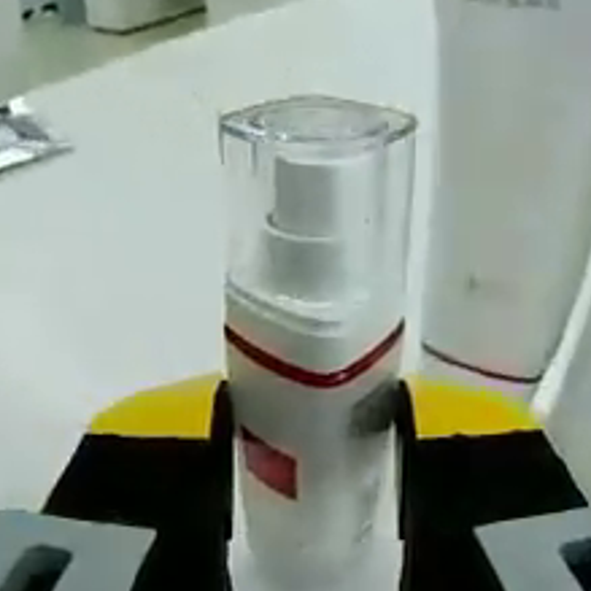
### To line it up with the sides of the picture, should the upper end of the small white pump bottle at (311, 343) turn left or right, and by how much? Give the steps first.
Ends: upper (313, 95); lower (310, 587)
Result: 0 degrees

